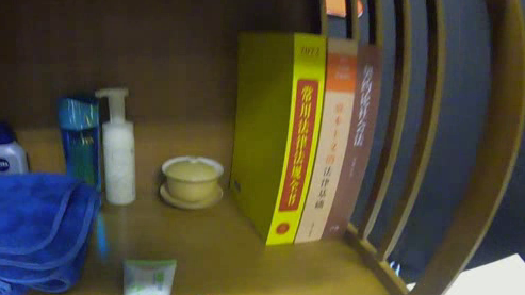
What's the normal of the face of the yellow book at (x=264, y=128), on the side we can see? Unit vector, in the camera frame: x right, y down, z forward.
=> [-0.92, 0.02, -0.40]
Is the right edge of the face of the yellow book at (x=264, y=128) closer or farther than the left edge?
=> Closer.
